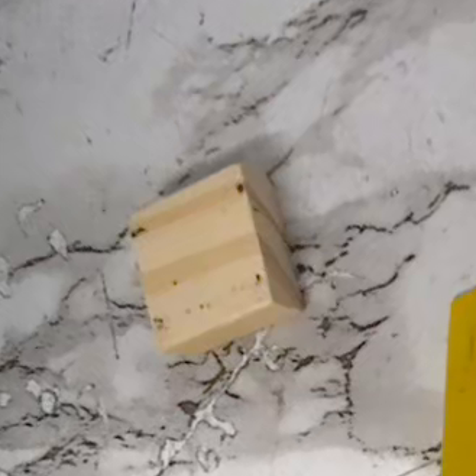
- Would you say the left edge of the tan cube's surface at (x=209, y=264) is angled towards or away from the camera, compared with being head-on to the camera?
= away
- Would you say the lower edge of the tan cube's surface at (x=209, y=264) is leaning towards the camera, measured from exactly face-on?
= yes
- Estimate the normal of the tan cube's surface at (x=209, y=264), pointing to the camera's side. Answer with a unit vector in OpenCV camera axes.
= (-0.53, -0.18, -0.83)
